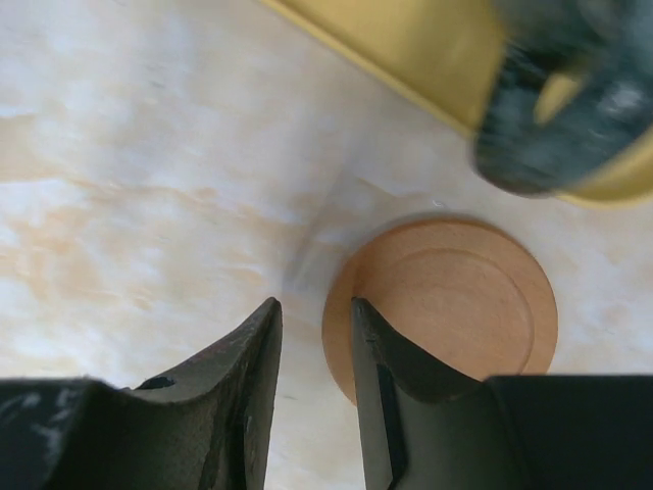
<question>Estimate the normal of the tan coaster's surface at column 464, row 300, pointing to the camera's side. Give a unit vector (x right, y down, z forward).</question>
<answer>[-0.05, 0.22, -0.97]</answer>
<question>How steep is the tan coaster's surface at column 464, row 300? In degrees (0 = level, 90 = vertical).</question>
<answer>0 degrees.</answer>
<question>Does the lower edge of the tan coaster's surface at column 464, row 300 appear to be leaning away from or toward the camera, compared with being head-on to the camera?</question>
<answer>Away.</answer>
